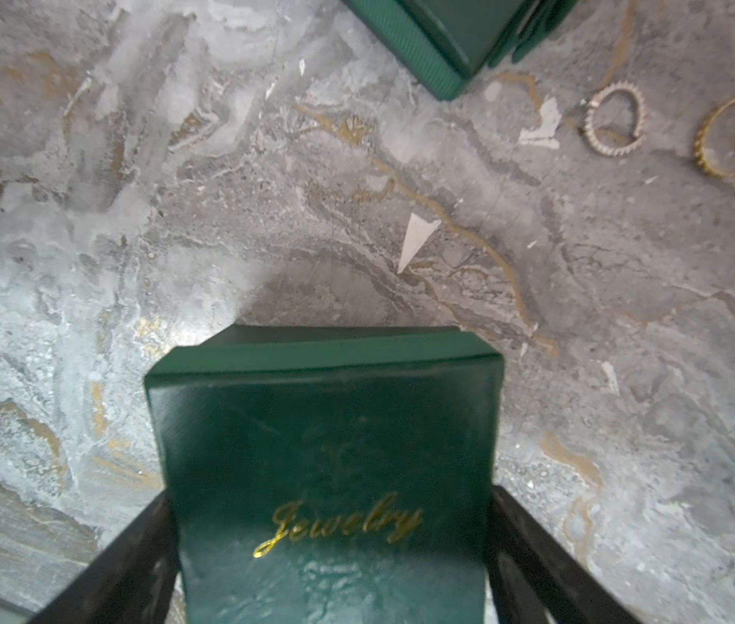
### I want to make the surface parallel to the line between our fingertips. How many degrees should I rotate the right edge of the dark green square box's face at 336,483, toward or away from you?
turn it 4 deg toward me

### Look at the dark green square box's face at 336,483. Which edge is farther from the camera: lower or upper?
lower

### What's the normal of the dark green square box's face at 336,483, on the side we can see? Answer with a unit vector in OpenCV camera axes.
(0.14, 0.23, -0.96)

